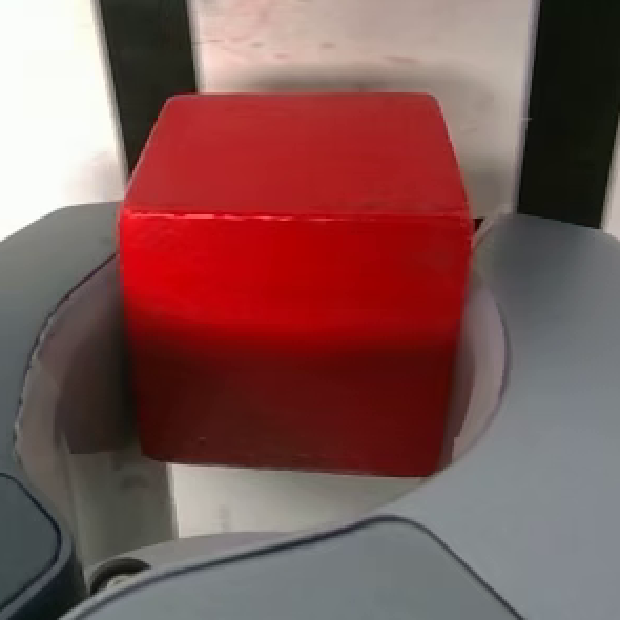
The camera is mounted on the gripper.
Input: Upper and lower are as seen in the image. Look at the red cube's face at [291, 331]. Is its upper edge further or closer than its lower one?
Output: Closer
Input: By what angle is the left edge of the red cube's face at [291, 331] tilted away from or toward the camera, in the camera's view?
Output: Away from the camera by 2 deg
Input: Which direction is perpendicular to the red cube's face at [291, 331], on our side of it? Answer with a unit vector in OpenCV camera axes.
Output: x=-0.01, y=0.51, z=-0.86
